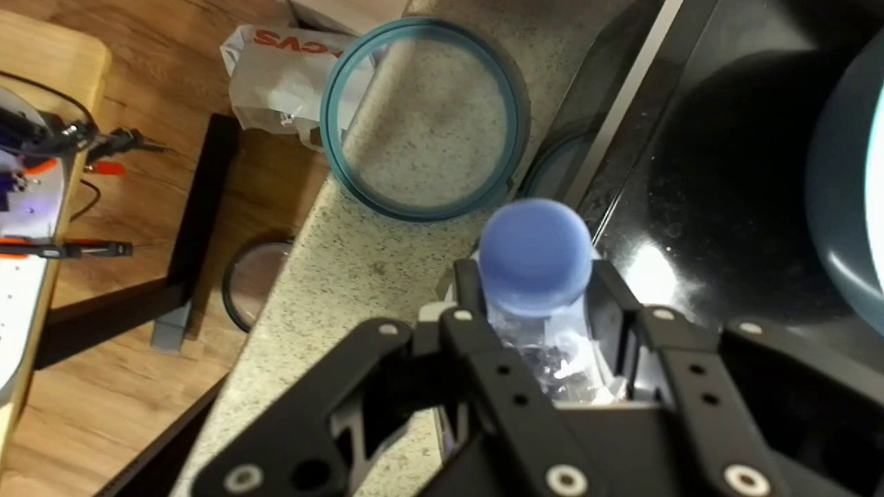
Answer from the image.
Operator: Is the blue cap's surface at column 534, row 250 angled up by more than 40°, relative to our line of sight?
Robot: No.
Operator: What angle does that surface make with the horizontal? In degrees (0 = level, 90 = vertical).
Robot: 28°.
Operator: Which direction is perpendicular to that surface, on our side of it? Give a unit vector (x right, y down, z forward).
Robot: [-0.10, -0.39, -0.91]
